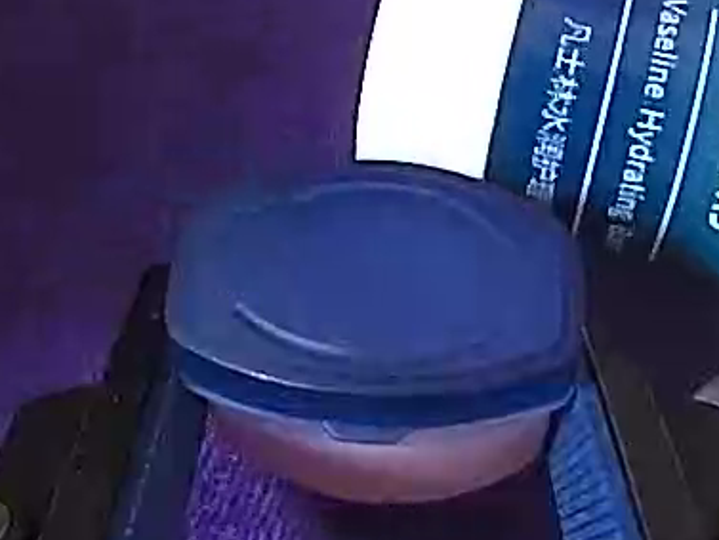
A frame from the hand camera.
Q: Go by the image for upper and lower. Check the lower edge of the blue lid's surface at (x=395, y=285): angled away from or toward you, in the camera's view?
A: Toward me
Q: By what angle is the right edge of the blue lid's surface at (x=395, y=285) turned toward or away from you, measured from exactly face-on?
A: Away from me by 2 deg
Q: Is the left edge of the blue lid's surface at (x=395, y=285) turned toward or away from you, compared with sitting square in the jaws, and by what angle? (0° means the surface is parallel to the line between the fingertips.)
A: Toward me by 1 deg
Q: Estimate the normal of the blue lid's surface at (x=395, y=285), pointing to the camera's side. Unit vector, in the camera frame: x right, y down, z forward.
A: x=0.01, y=-0.57, z=-0.82
